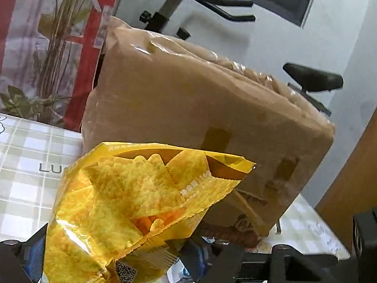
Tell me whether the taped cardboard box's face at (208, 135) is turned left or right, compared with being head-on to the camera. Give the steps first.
Normal (right, down, forward): (0.16, 0.54, -0.83)
Result: Right.
